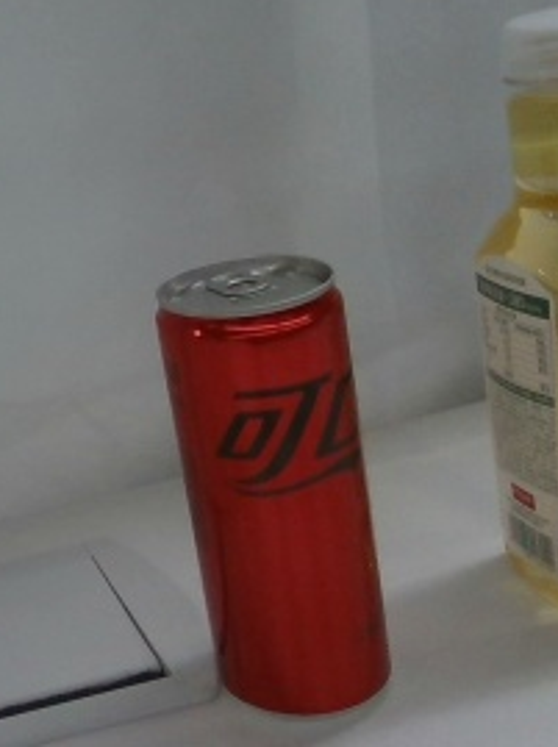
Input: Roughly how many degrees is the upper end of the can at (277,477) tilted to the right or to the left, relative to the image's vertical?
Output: 9 degrees left
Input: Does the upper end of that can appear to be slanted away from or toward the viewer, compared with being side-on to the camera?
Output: Toward
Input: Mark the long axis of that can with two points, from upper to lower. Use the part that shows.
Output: (243,259) and (314,712)
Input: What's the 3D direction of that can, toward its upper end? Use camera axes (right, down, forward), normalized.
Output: [-0.11, -0.87, -0.48]
